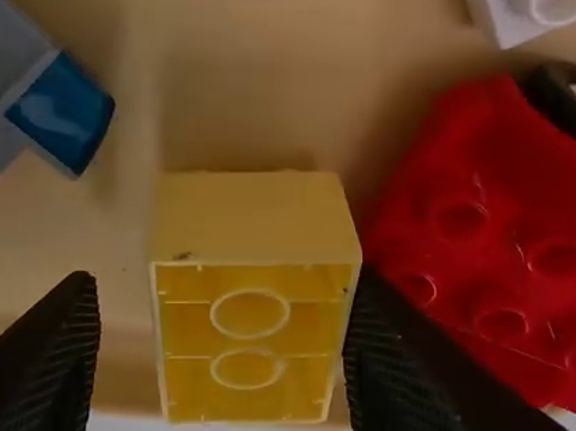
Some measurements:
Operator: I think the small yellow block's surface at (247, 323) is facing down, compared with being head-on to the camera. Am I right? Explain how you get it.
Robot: Normal (right, down, forward): (0.09, 0.68, -0.73)
Result: Yes
